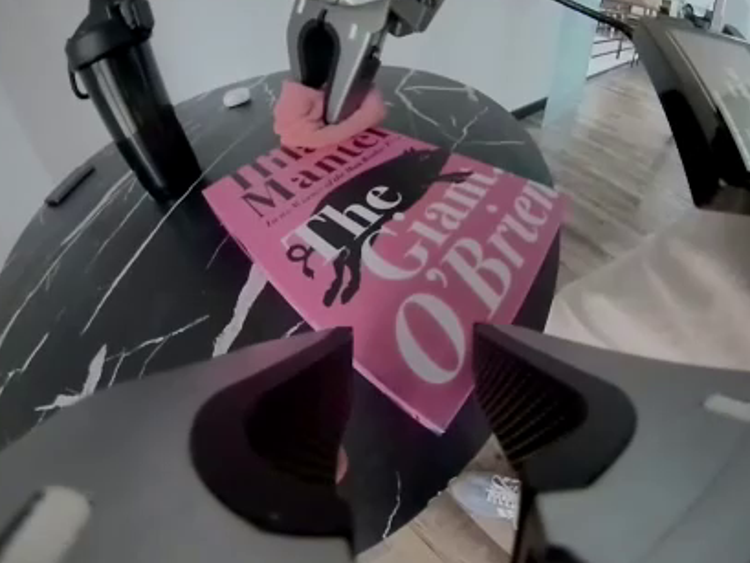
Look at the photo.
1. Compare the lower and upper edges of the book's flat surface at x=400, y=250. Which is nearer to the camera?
Lower.
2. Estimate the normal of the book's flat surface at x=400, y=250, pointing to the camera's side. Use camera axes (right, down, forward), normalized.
(-0.15, -0.53, -0.84)
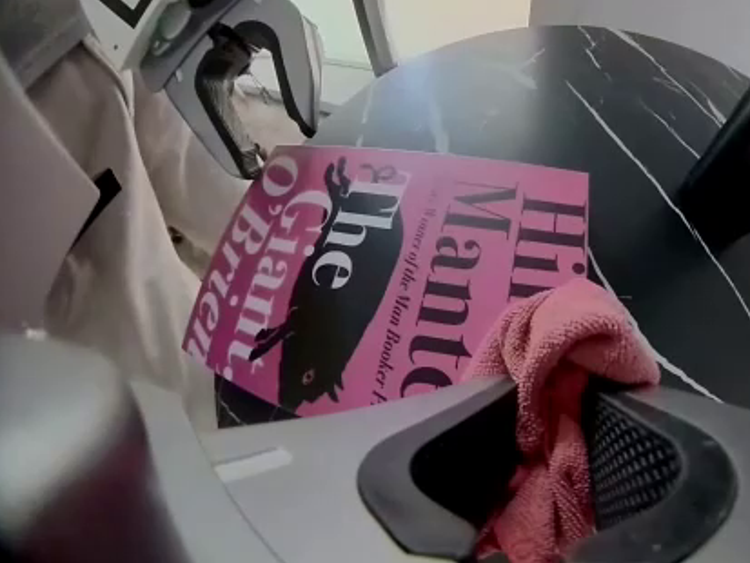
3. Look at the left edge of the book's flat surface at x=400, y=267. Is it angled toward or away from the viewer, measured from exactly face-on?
Away.
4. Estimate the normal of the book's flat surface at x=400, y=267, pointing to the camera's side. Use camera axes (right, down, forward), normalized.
(-0.43, -0.33, -0.84)
